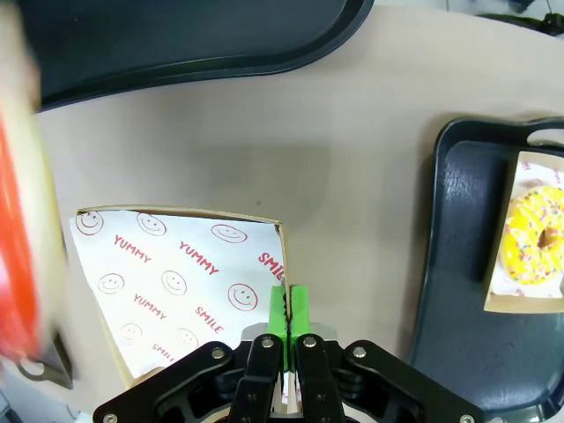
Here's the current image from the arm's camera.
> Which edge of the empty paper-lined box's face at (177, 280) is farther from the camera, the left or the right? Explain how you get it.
Normal (right, down, forward): (-0.08, 0.34, -0.94)
Result: the left edge
